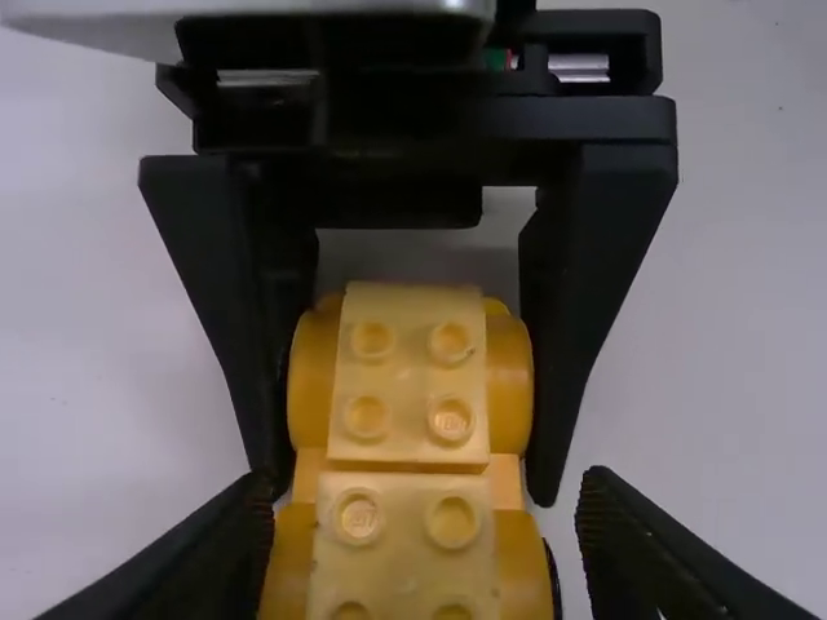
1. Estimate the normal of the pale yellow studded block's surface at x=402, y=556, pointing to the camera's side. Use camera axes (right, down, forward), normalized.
x=0.02, y=-0.46, z=-0.89
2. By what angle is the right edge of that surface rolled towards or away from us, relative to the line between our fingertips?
Away from us by 3 degrees
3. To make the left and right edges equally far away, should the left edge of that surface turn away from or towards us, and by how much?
0 degrees
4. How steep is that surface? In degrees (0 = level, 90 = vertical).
2 degrees
